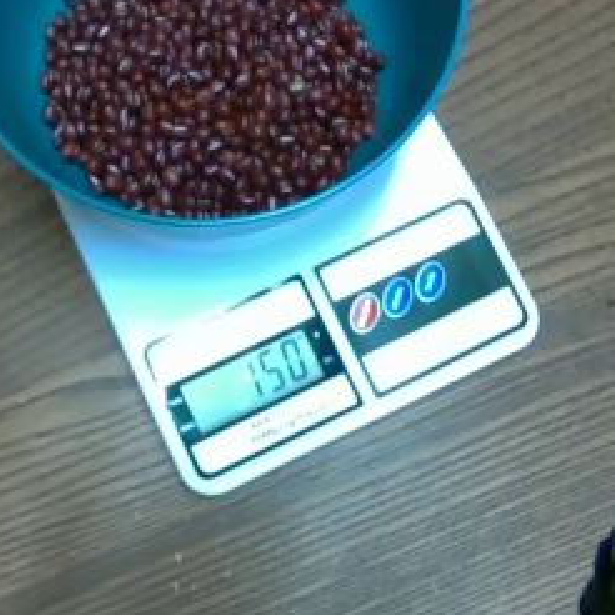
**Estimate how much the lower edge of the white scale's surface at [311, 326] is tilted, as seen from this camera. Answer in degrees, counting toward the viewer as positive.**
5

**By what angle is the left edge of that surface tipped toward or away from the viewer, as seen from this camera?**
Toward by 6°.

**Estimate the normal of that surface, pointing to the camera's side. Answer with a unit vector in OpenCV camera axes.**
x=0.11, y=-0.12, z=-0.99

